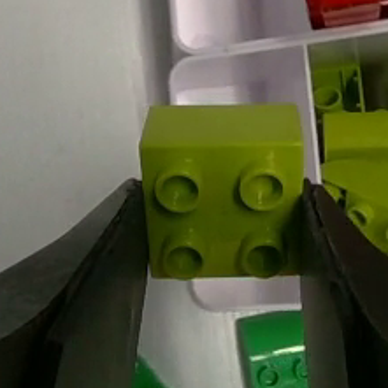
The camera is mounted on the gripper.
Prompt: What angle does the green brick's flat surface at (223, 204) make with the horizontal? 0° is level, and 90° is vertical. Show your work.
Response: Normal (right, down, forward): [-0.06, 0.40, -0.91]
Up: [0.05, -0.01, -1.00]
Result: 25°

